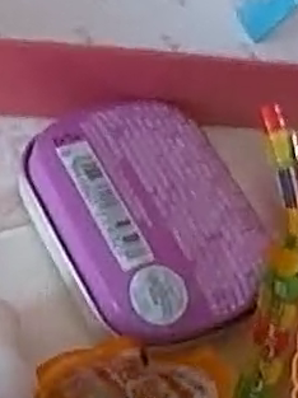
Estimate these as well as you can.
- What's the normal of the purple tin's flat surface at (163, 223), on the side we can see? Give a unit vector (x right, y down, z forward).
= x=0.36, y=-0.53, z=-0.77
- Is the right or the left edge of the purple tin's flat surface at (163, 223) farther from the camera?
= right
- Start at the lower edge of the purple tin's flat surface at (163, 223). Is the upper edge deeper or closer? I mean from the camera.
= deeper
